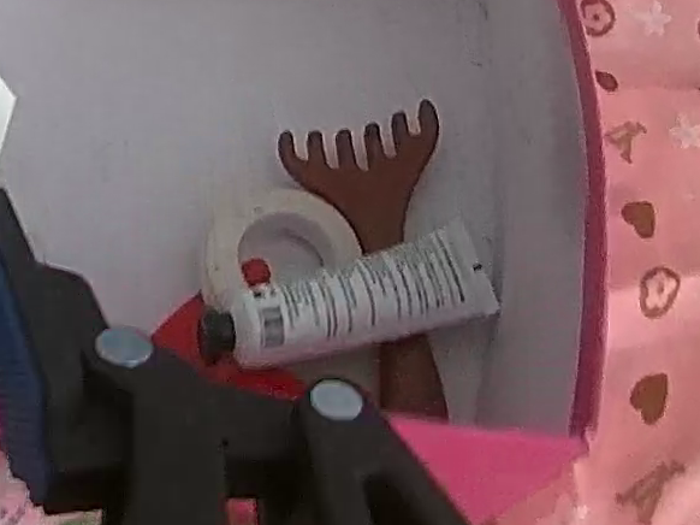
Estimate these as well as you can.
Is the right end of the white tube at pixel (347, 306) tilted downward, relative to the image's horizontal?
No.

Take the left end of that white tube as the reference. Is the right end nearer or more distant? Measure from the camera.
More distant.

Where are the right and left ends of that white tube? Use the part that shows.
(490, 258) and (201, 344)

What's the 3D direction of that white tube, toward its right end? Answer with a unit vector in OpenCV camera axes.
[0.87, -0.19, 0.45]

